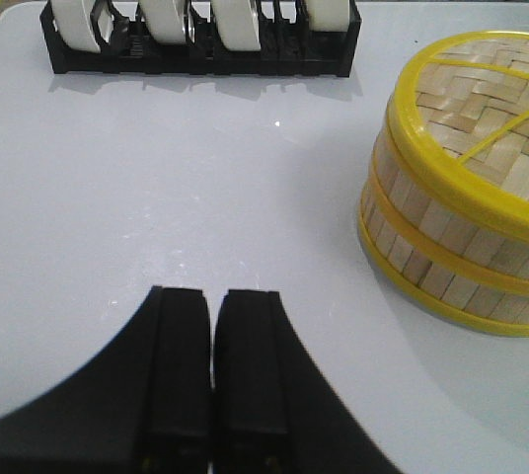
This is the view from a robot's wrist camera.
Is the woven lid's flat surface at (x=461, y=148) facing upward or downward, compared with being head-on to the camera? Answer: upward
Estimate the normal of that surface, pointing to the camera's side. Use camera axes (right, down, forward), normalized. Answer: x=-0.18, y=-0.48, z=-0.86
